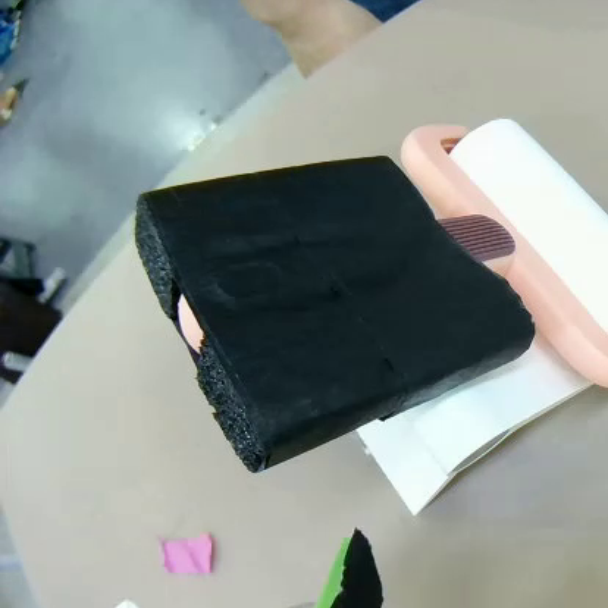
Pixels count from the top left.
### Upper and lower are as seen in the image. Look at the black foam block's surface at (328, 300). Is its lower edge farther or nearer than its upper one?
nearer

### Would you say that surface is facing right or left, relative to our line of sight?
right

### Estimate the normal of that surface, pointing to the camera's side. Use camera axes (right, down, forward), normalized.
[0.22, -0.60, -0.77]

